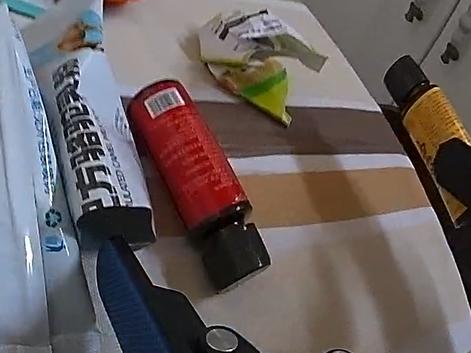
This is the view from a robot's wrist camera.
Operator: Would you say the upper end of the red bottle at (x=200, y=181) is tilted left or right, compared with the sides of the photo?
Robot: Left
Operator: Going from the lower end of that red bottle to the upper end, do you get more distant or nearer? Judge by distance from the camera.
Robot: More distant
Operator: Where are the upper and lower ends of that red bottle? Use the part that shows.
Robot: (x=147, y=86) and (x=245, y=278)
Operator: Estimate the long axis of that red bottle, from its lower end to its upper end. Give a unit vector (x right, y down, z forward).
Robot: x=-0.49, y=-0.84, z=0.25
